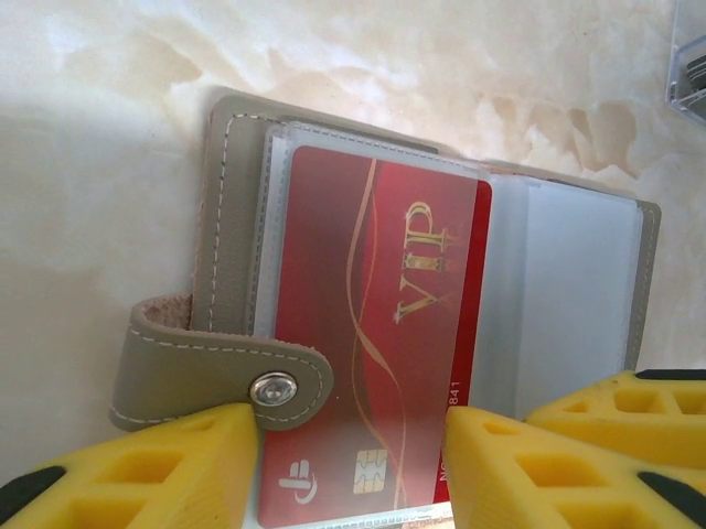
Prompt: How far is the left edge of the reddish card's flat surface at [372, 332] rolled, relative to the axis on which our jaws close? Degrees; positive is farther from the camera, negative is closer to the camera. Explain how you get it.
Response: Normal (right, down, forward): [0.41, 0.05, -0.91]
Line between the fingertips: [1.00, 0.01, 0.01]
Result: -24

